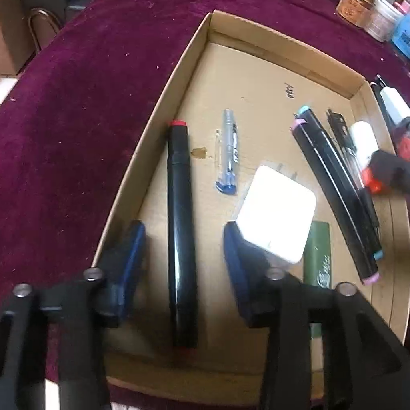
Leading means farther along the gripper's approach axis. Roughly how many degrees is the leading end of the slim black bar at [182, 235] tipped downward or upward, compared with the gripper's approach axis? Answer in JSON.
{"direction": "up", "degrees": 45}

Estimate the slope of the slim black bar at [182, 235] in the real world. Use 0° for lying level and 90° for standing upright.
1 deg

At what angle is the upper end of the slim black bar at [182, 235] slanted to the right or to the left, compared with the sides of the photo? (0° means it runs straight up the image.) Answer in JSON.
{"direction": "left", "degrees": 2}

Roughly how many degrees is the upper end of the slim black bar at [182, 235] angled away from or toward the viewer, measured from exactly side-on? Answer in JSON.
{"direction": "away", "degrees": 15}

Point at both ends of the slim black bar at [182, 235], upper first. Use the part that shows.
[179, 121] and [185, 348]

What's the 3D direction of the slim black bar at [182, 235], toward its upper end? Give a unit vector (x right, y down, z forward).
(-0.06, -0.94, 0.32)

